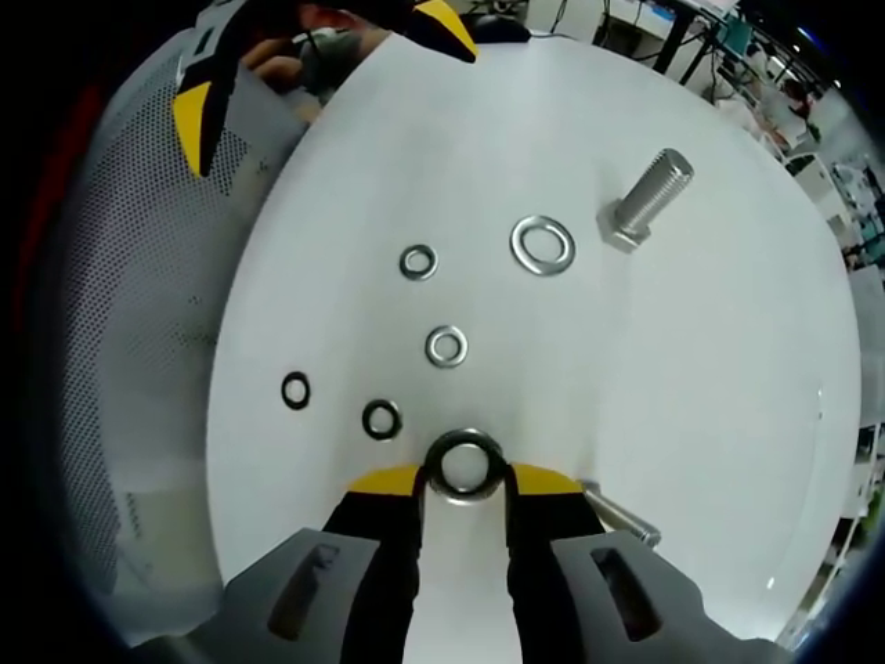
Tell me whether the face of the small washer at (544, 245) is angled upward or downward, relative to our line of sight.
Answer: up
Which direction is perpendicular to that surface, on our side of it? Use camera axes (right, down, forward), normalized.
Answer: x=-0.04, y=-0.22, z=-0.98
